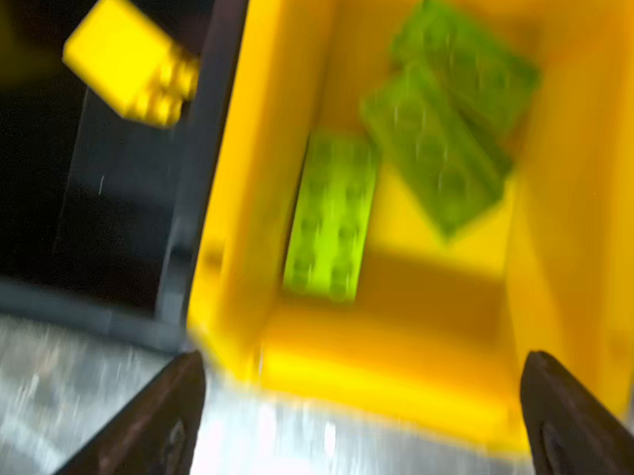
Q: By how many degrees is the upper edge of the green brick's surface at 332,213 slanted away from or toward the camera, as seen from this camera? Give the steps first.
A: Normal (right, down, forward): x=-0.16, y=0.13, z=-0.98
Result: 4° toward
